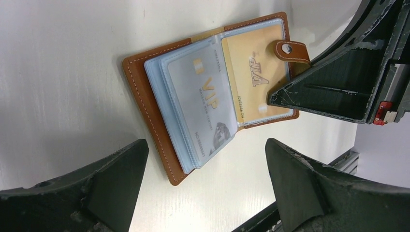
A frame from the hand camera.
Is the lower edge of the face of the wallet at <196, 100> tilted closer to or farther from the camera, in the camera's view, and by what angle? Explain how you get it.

Normal (right, down, forward): x=0.65, y=0.16, z=-0.74
Result: farther from the camera by 8°

